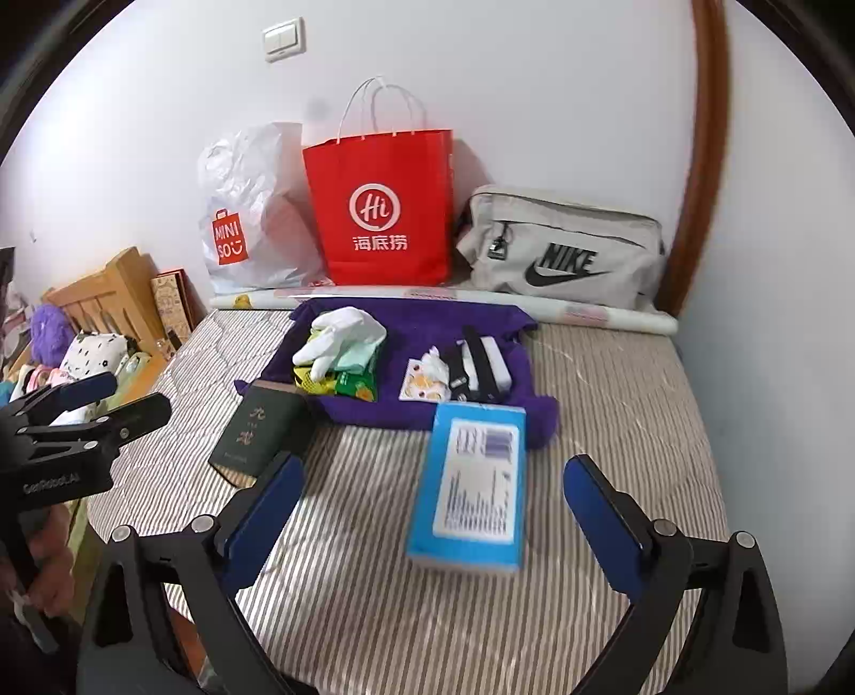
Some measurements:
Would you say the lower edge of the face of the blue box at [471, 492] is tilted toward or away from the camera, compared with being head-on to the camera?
Toward
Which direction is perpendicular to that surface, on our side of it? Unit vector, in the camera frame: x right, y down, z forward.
x=-0.05, y=-0.74, z=-0.67
